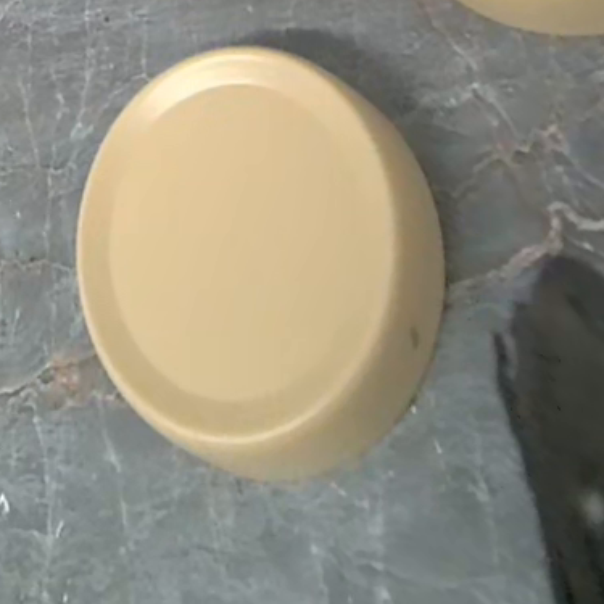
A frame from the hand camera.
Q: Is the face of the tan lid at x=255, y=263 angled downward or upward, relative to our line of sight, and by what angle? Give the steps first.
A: Normal (right, down, forward): x=-0.39, y=-0.18, z=-0.90
Result: 13 degrees up
